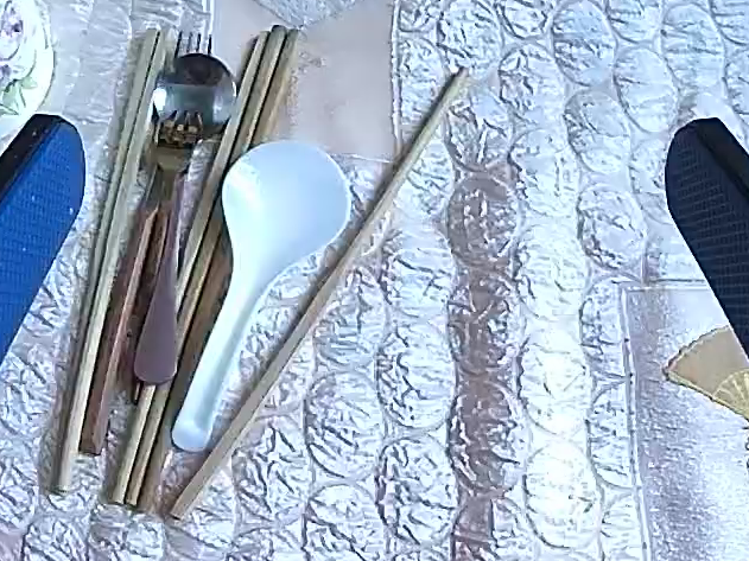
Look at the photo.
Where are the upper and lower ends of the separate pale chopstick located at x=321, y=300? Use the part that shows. x=462, y=70 and x=169, y=516
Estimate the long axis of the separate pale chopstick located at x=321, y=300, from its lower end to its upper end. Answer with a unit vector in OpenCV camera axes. (0.49, -0.83, 0.26)
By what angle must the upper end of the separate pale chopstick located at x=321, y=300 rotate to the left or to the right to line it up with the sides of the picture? turn it left by 33°
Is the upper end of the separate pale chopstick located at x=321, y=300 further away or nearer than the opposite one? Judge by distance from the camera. further away
